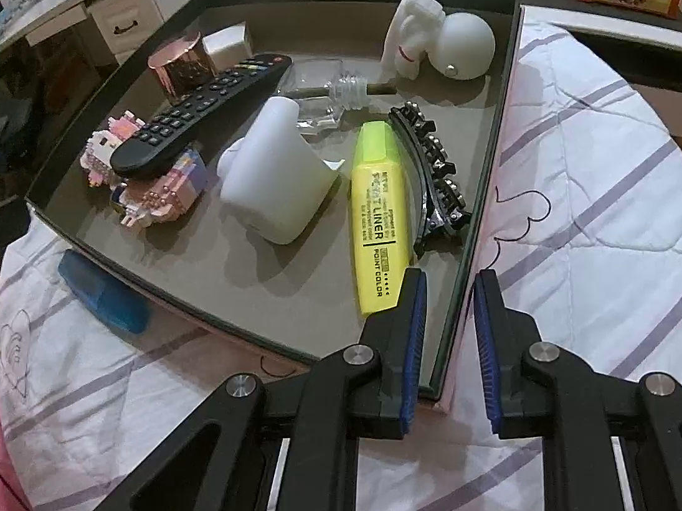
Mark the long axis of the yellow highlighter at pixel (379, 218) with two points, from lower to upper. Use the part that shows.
(383, 314) and (378, 121)

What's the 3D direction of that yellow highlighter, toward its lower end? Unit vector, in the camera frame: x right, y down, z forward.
[-0.02, 0.93, -0.36]

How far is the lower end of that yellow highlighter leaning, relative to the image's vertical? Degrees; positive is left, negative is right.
-1

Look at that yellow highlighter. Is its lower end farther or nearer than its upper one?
nearer

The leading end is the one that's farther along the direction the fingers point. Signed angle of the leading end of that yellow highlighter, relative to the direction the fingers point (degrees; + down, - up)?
-44

